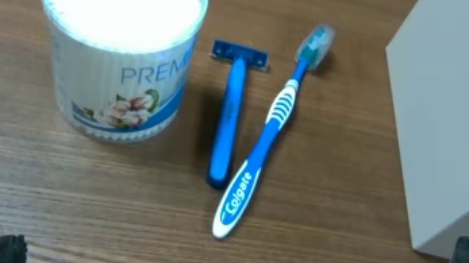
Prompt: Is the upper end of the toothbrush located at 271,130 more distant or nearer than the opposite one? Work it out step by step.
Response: Ends: upper 324,24; lower 216,238
Axis, lower to upper (right, down, forward): (0.40, -0.69, 0.61)
Result: more distant

